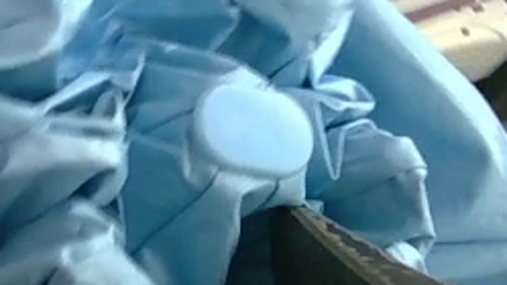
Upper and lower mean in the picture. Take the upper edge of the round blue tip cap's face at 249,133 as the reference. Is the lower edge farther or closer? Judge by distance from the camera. Closer.
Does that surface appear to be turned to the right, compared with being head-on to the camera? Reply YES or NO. YES
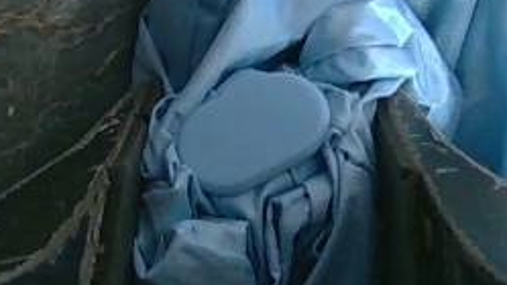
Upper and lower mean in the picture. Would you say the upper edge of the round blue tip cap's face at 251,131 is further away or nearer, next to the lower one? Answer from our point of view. Further away.
